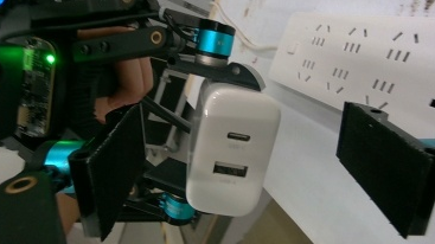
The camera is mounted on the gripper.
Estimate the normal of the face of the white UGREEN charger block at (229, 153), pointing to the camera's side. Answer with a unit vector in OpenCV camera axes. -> [0.00, 0.26, -0.96]
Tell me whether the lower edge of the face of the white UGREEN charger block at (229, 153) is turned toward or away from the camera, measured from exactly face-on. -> Away.
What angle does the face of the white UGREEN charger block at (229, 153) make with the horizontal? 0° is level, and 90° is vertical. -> 64°.
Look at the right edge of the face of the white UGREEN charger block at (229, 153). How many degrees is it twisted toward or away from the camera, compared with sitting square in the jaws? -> Toward by 1°.
